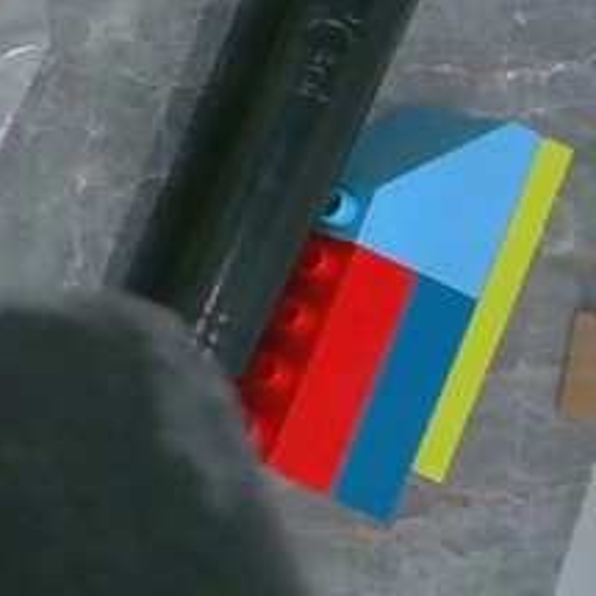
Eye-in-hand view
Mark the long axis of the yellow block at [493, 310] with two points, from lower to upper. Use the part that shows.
[426, 476] and [561, 143]

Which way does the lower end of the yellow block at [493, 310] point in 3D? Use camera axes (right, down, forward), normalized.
[-0.38, 0.92, -0.07]

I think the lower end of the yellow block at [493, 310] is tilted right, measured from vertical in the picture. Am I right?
nope

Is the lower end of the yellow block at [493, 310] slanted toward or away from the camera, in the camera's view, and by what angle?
6 degrees toward

